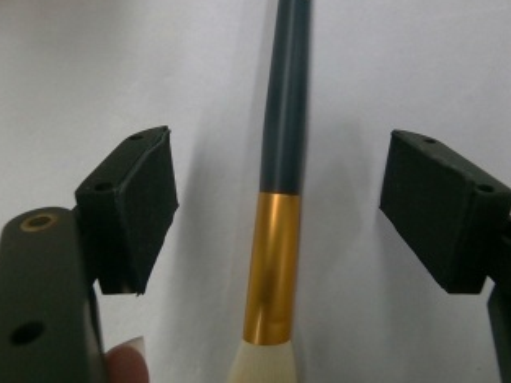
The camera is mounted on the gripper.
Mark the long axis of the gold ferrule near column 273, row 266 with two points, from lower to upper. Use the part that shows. column 266, row 345 and column 278, row 194
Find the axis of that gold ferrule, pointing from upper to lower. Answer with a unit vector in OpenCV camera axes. (-0.08, 1.00, 0.03)
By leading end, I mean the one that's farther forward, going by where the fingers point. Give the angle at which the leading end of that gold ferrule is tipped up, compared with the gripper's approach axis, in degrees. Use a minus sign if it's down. 74
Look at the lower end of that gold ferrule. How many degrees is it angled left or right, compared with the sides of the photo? 5 degrees left
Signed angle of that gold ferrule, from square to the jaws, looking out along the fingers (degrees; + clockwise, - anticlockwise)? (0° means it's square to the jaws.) 5
